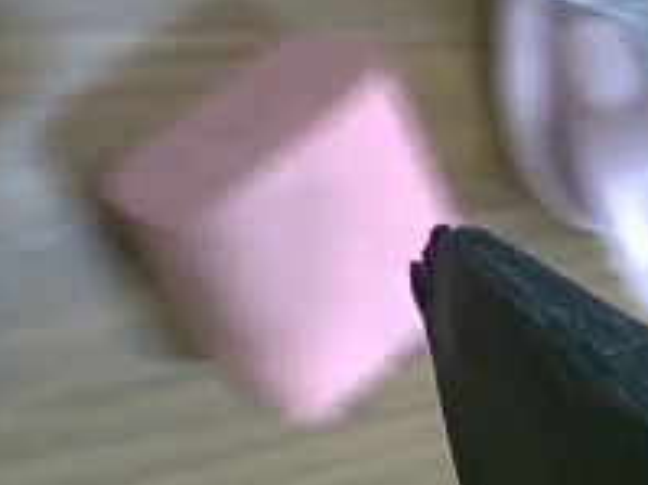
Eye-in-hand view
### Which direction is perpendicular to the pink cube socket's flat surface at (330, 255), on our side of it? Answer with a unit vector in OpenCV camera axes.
x=0.56, y=0.31, z=-0.77

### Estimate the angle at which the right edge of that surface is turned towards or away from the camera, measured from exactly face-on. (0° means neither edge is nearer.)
36° away

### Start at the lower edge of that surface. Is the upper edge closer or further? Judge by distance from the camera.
Closer

